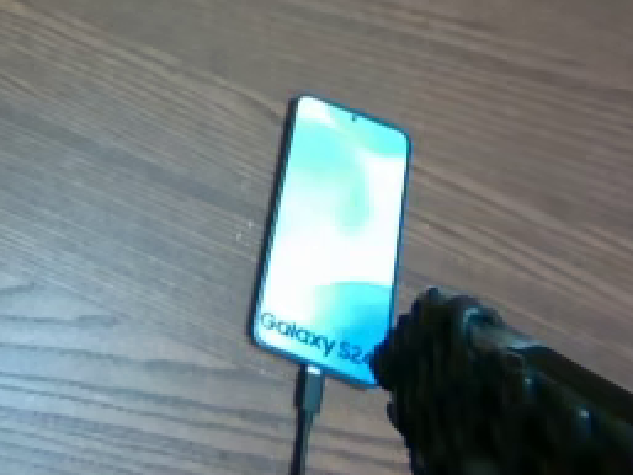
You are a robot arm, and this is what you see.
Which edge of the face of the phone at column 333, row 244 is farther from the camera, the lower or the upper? Upper
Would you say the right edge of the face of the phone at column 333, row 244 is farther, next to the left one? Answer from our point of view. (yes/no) Yes
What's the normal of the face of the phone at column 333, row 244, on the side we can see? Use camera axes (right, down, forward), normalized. (0.47, -0.24, -0.85)
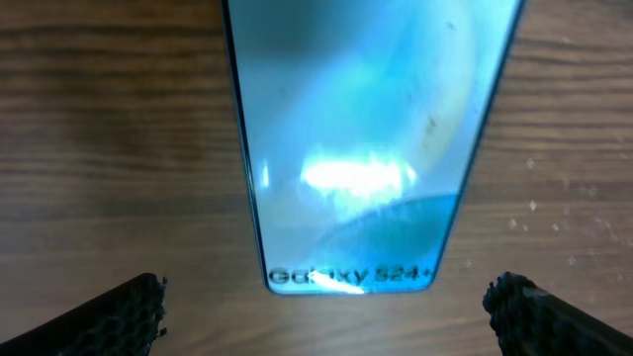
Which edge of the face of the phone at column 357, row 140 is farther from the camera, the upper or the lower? Lower
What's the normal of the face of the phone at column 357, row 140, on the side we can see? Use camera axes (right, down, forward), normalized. (0.01, 0.56, -0.83)
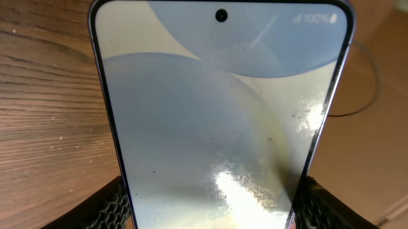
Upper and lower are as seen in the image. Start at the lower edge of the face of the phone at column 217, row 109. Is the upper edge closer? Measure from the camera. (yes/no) Yes
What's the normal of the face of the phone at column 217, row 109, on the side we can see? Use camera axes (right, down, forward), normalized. (-0.04, 0.42, -0.91)
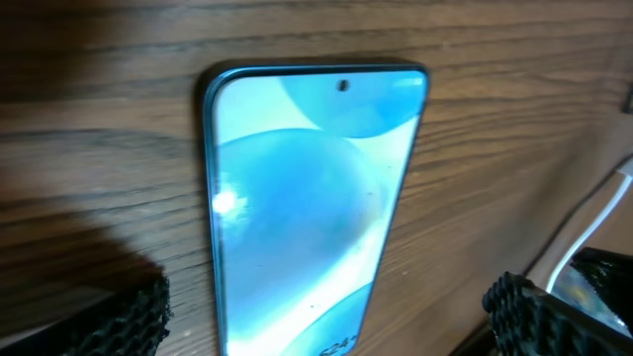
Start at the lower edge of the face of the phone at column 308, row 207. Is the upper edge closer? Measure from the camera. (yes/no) Yes
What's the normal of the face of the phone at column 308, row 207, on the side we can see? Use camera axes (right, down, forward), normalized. (0.54, 0.47, -0.70)
